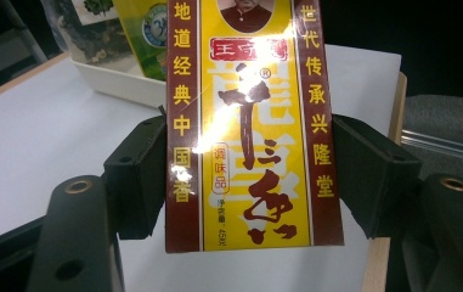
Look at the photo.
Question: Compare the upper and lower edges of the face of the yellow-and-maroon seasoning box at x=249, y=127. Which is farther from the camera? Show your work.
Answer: Normal (right, down, forward): (0.09, -0.18, -0.98)
Result: upper

